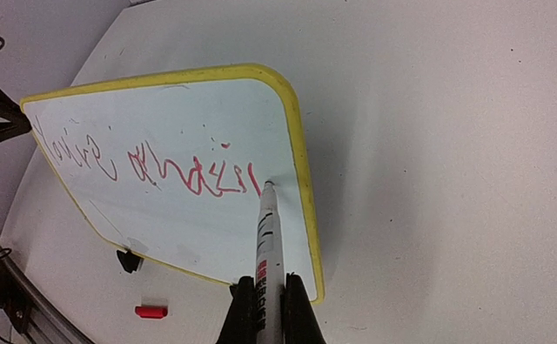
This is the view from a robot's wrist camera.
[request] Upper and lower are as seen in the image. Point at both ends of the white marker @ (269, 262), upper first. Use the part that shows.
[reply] (268, 181) and (269, 343)
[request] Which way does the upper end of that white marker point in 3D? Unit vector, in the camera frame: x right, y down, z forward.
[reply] [-0.03, -0.37, 0.93]
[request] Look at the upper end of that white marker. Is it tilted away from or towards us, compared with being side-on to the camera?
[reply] away from us
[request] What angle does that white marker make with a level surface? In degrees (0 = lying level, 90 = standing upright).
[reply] 41°
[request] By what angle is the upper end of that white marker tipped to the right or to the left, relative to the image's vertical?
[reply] 0°
